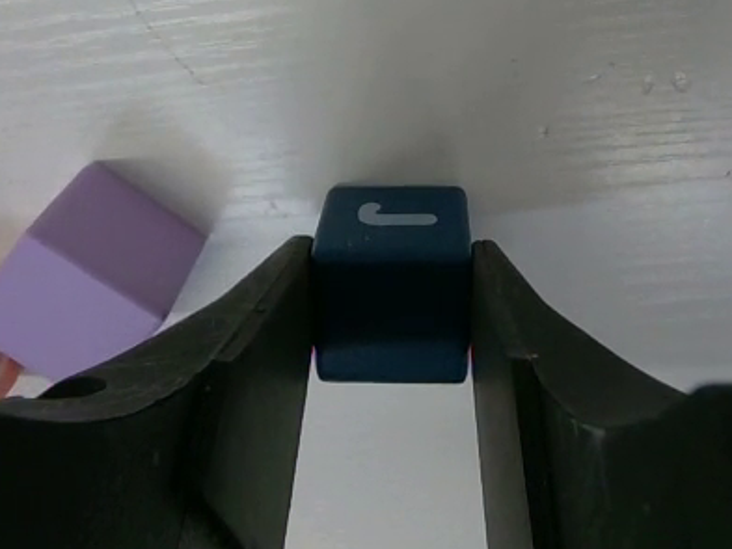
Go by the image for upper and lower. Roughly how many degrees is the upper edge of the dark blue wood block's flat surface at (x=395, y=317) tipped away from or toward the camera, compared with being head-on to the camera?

32 degrees toward

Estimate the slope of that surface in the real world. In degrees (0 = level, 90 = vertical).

6 degrees

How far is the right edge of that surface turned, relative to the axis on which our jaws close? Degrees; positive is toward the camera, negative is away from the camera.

1

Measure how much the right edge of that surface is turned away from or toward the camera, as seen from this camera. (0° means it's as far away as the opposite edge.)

4 degrees toward

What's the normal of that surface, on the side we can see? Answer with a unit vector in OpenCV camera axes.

(-0.10, 0.48, -0.87)

